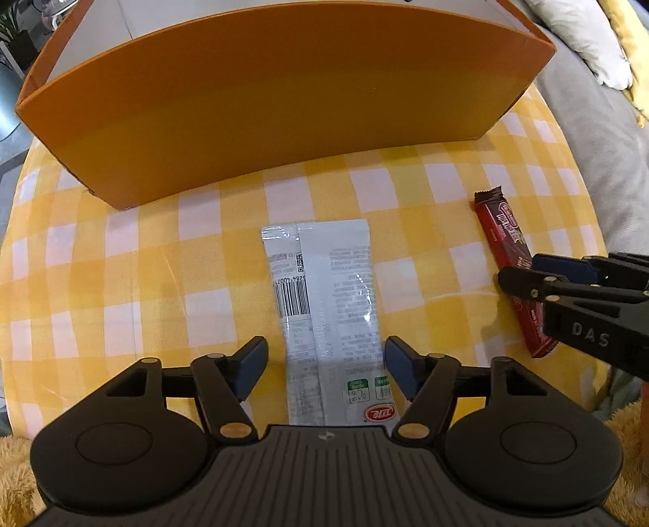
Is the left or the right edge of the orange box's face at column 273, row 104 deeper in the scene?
right
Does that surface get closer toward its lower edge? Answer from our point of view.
nope
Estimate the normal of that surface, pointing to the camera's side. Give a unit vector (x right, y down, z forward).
(0.29, 0.93, -0.21)
